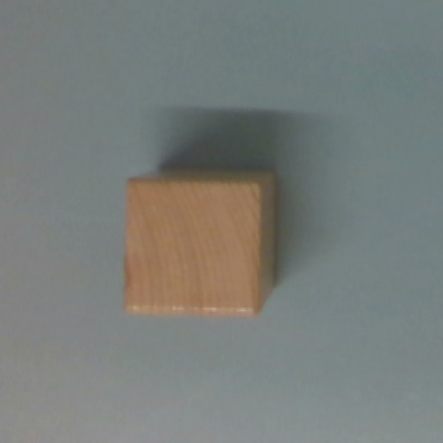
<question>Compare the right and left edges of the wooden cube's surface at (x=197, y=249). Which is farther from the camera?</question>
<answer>The left edge.</answer>
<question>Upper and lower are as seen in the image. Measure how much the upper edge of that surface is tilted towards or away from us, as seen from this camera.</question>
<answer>Towards us by 7°.</answer>
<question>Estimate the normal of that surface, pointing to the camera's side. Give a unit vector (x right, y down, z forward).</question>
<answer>x=-0.17, y=0.10, z=-0.98</answer>
